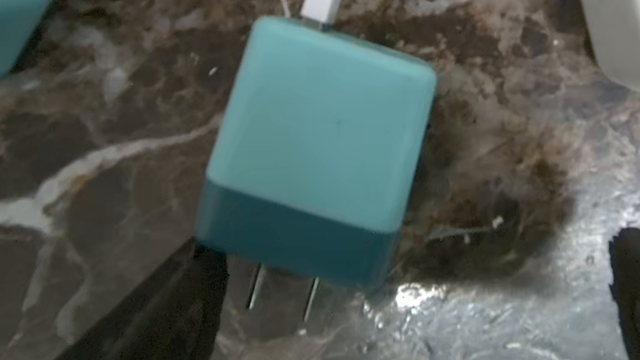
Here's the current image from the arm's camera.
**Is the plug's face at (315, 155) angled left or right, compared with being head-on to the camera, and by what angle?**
left by 9 degrees

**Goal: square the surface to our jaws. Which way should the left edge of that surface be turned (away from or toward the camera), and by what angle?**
turn it away from the camera by 4 degrees

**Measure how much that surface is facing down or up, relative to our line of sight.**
down by 16 degrees

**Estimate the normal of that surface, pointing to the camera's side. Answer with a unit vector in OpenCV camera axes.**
x=-0.13, y=0.32, z=-0.94

